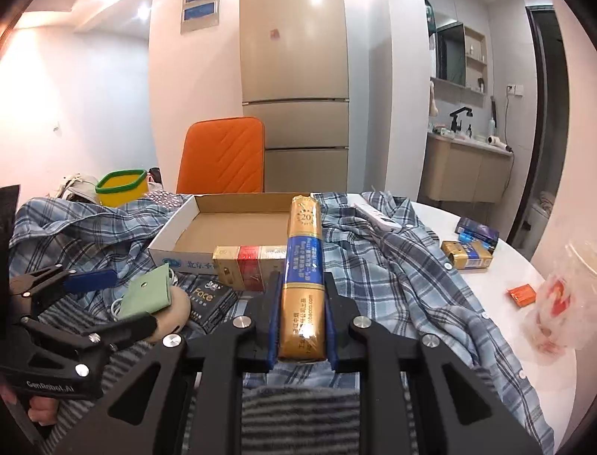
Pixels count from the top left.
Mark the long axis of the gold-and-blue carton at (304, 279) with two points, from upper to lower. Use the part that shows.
(305, 196) and (302, 362)
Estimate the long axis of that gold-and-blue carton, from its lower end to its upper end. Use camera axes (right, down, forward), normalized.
[0.03, -0.79, 0.61]
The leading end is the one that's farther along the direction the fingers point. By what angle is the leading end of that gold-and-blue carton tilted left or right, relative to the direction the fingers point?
2 degrees right.
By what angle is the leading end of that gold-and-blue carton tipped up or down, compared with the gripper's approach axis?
36 degrees up.
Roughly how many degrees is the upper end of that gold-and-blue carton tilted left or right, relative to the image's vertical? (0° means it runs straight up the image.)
1 degree right.
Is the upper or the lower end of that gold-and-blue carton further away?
The upper end.
